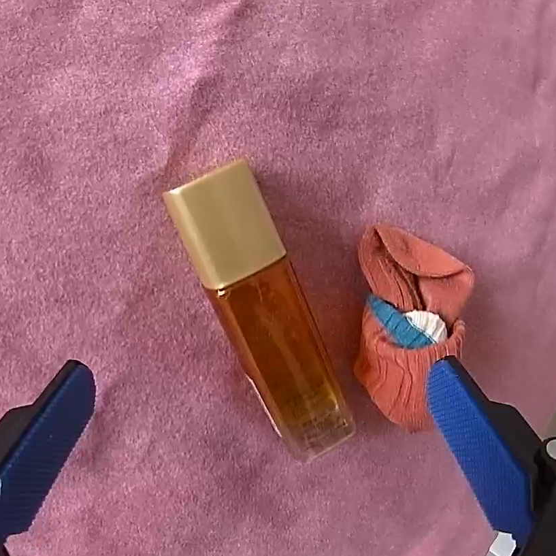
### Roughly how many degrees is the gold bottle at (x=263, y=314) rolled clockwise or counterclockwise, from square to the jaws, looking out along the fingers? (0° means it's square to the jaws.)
24 degrees counterclockwise

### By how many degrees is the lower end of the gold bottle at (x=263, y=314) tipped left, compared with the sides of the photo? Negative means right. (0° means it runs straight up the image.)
-25

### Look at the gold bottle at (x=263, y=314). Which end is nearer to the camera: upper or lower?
upper

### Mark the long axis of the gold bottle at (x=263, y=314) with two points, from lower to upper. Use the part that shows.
(x=329, y=450) and (x=199, y=177)

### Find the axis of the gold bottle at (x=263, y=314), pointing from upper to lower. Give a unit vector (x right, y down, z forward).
x=0.38, y=0.85, z=0.36

